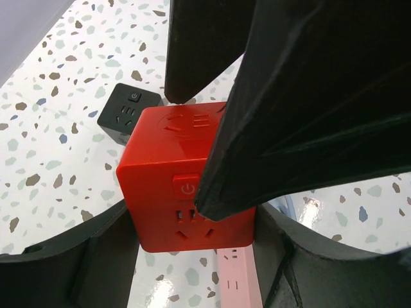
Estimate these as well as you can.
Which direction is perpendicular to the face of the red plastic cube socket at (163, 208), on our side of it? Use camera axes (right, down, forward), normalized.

[0.03, 0.55, -0.84]

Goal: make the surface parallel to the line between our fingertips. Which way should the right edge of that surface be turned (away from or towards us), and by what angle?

Turn it towards us by 2°.

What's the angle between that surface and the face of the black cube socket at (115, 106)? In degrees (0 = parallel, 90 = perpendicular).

52°.

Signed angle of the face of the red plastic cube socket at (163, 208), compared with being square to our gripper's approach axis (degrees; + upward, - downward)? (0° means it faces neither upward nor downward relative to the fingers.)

15

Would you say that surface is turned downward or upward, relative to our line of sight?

Down.

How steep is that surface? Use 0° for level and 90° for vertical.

53°.

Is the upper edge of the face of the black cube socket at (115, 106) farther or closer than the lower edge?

Farther.

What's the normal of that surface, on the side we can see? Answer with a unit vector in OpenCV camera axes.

[-0.05, -0.32, -0.95]

